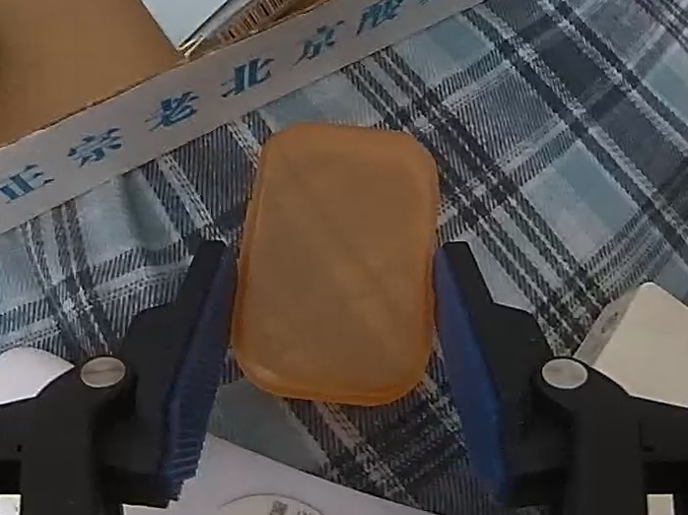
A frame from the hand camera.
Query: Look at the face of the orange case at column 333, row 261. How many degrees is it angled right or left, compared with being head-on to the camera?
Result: 2° right
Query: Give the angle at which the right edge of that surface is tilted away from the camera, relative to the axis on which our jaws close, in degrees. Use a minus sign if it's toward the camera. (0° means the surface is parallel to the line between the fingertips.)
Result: 2
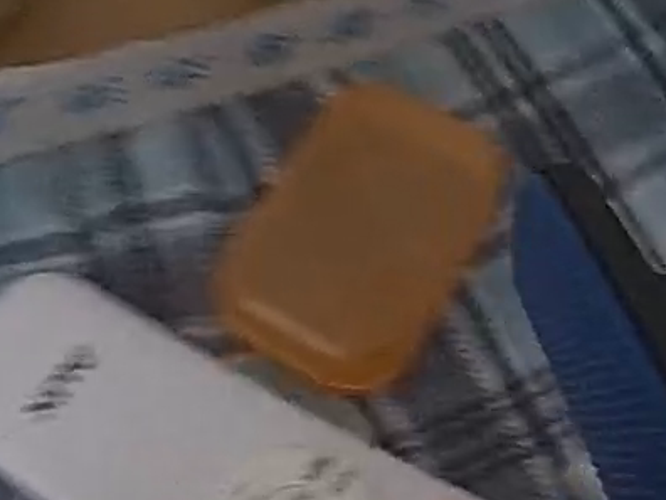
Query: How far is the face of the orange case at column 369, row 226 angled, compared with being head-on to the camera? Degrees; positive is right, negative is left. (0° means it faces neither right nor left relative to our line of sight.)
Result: 9
